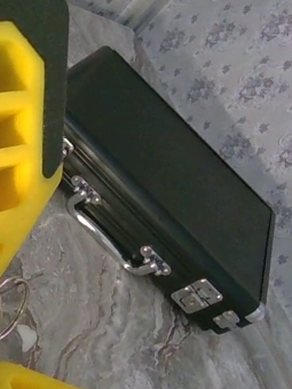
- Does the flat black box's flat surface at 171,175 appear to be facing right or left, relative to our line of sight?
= right
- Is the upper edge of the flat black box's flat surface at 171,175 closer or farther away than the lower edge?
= farther away
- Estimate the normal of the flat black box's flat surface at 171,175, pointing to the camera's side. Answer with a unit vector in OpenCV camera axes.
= (0.69, -0.53, -0.49)
